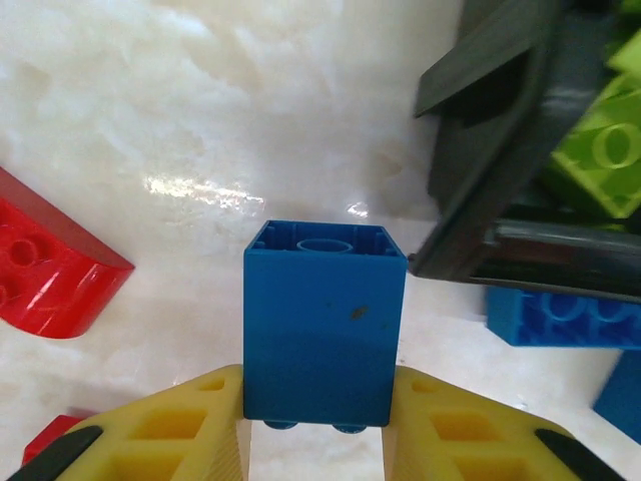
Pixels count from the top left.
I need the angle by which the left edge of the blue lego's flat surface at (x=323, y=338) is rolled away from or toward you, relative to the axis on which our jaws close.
Away by 2°.
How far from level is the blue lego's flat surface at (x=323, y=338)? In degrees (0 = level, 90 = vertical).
6°.
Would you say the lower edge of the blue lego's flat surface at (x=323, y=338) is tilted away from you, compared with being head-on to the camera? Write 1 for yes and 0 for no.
1
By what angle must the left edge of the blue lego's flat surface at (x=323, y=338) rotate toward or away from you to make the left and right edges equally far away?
Turn it toward me by 1°.
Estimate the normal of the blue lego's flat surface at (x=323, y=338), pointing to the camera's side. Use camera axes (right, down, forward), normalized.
(-0.03, 0.18, -0.98)
